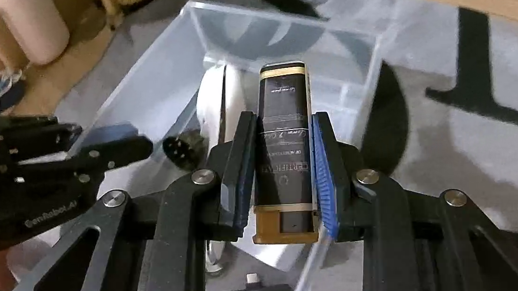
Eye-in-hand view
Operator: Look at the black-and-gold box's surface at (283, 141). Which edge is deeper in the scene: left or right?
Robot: The left edge.
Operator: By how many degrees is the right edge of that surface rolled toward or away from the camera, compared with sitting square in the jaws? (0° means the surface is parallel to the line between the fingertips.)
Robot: 11 degrees toward the camera.
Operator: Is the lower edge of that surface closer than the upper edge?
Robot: Yes.
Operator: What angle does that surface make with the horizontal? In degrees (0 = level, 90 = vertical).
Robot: 7 degrees.
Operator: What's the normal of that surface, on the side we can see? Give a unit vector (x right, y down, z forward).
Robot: (-0.26, -0.34, -0.91)
